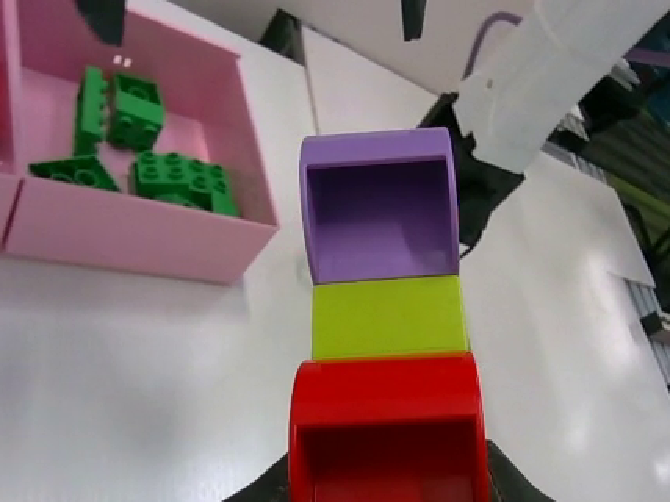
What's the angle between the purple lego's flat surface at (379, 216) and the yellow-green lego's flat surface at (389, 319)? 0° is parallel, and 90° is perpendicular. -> 20°.
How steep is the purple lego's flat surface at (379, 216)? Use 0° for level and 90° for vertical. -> 49°.
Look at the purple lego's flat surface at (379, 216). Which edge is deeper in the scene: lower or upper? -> The upper edge.
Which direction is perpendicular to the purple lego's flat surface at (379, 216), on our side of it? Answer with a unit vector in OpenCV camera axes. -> [-0.15, -0.20, -0.97]
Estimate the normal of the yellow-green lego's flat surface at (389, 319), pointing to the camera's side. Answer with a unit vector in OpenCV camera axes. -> [-0.12, -0.52, -0.85]
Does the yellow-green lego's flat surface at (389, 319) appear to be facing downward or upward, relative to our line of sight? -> Upward.
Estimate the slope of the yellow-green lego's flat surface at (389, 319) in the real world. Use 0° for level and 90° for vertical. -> 39°.
